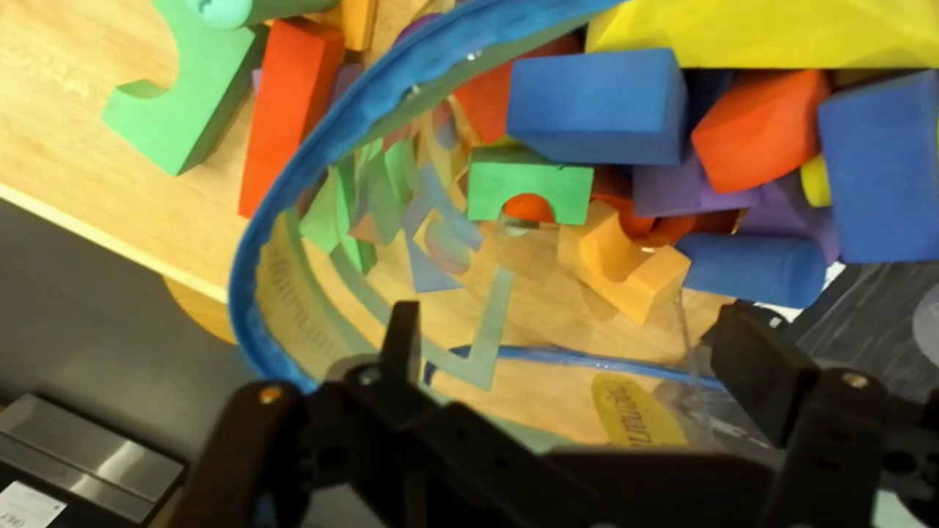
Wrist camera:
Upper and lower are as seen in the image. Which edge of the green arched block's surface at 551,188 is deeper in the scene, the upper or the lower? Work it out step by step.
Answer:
Normal (right, down, forward): [-0.24, 0.47, -0.85]
Result: The lower edge.
